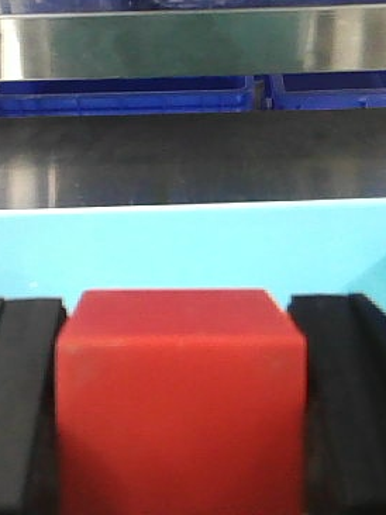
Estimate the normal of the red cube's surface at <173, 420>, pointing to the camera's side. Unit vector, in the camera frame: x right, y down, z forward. [0.10, 0.25, -0.96]
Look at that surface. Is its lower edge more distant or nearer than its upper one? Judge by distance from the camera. More distant.
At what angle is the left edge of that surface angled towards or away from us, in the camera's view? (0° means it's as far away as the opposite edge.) 4° towards.
